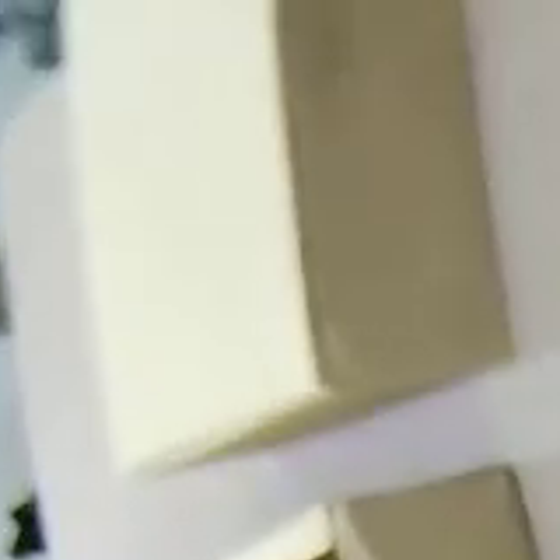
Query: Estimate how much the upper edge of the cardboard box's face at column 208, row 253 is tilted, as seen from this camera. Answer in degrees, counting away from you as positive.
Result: -5
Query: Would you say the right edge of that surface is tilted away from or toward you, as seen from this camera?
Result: toward
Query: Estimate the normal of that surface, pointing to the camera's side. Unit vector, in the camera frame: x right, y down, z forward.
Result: [-0.84, 0.05, -0.54]
